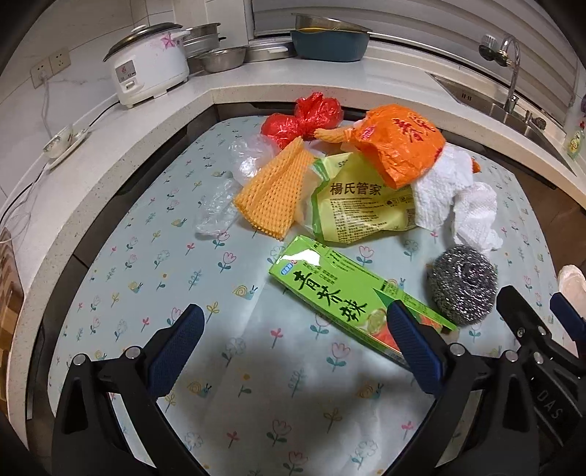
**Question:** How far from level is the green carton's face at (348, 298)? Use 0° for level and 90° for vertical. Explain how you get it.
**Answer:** Normal (right, down, forward): x=0.01, y=-0.67, z=-0.74
Up: x=-0.08, y=-0.60, z=-0.79
Result: 6 degrees

